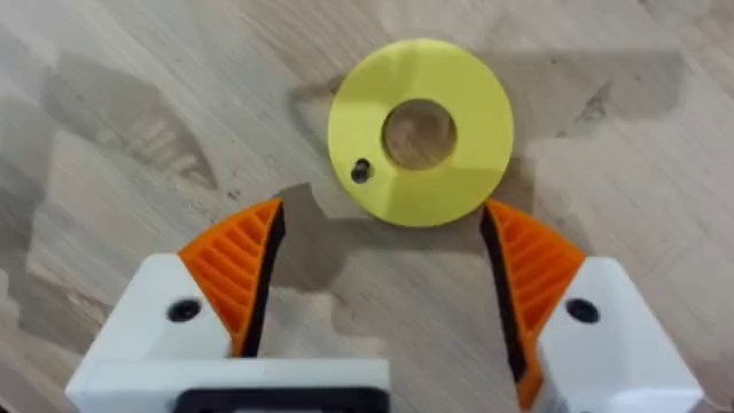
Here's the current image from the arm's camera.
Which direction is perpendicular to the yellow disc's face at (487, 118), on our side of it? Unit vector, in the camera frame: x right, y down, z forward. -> (-0.11, 0.25, -0.96)
